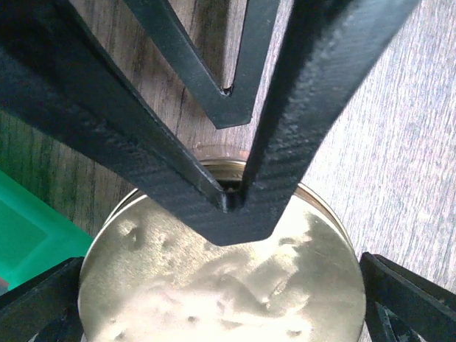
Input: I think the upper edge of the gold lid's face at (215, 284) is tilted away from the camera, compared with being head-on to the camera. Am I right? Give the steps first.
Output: Normal (right, down, forward): [-0.01, 0.23, -0.97]
Result: no
